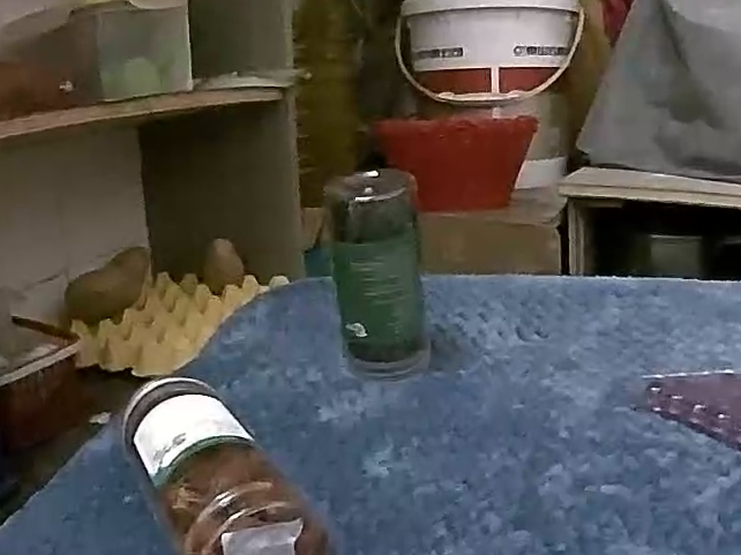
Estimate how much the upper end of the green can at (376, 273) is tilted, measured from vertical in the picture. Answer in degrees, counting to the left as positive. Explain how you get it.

Ends: upper (363, 171); lower (389, 374)
Result: 7

